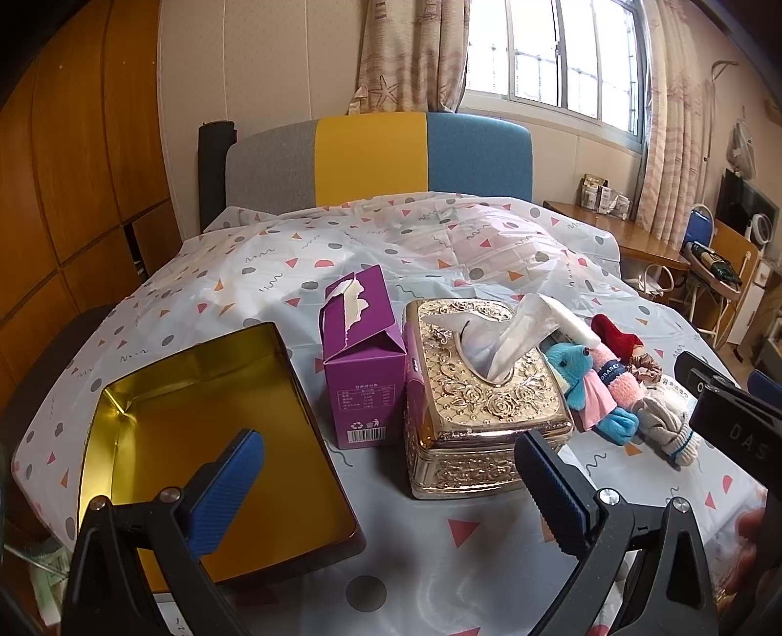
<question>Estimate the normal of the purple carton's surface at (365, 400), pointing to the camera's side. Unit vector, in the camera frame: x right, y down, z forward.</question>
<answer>(0.20, 0.55, -0.81)</answer>
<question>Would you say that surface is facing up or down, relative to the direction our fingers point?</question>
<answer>Down.</answer>
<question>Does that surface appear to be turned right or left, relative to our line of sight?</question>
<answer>Right.</answer>
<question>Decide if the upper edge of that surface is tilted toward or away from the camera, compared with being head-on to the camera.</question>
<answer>Toward.</answer>
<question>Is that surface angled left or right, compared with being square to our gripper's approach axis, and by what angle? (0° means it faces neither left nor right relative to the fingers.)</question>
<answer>Right by 11°.</answer>
